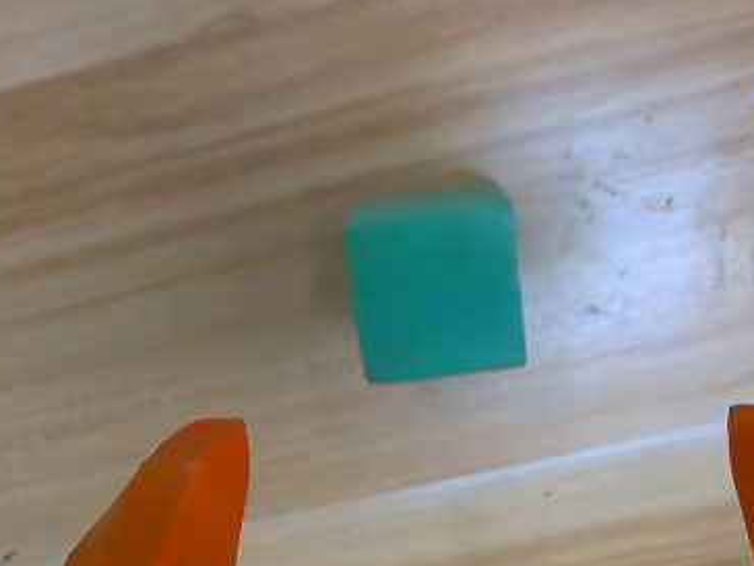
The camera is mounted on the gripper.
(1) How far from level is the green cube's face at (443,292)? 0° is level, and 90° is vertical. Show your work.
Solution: Normal (right, down, forward): [-0.06, 0.25, -0.97]
Up: [-0.06, 0.23, -0.97]
Result: 1°
